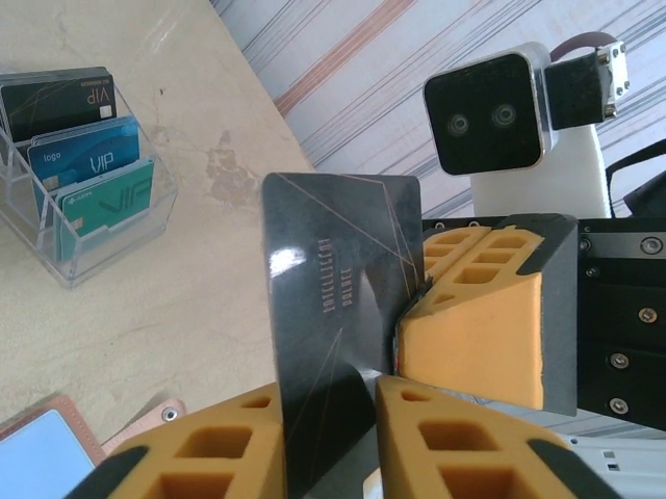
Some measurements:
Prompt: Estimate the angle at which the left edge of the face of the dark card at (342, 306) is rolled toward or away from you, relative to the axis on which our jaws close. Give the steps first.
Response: Normal (right, down, forward): (0.77, 0.04, -0.64)
Line between the fingertips: (1.00, 0.01, 0.00)
Result: toward by 50°

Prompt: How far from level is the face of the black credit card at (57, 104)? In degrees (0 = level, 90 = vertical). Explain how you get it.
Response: Normal (right, down, forward): (0.94, 0.27, -0.19)
Up: (0.74, -0.43, -0.51)
Result: 47°

